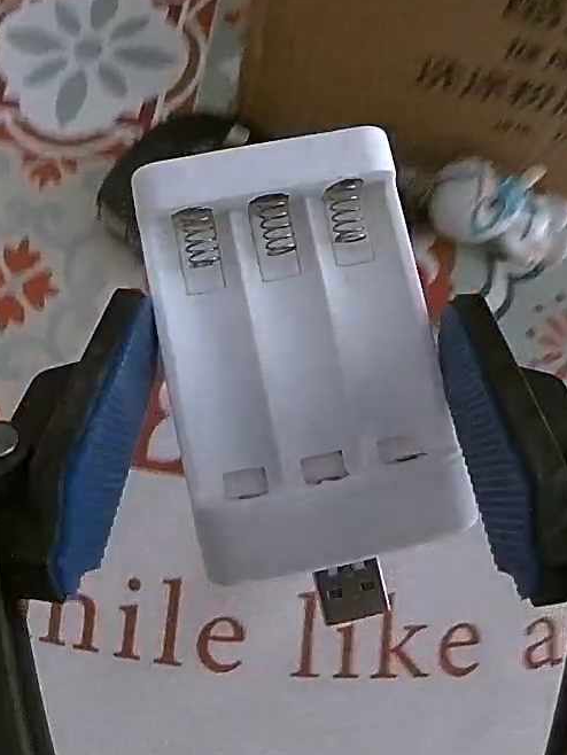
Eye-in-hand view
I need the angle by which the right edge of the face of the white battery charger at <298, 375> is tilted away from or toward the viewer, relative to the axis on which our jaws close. 3° away
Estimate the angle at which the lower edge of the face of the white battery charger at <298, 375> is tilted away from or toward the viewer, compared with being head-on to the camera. 2° toward
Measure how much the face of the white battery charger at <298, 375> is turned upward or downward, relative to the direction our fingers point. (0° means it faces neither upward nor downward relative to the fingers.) 37° up
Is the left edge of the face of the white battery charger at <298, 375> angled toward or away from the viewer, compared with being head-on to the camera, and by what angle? 4° toward
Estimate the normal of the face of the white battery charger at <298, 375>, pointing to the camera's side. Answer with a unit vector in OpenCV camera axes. (0.05, -0.02, -1.00)
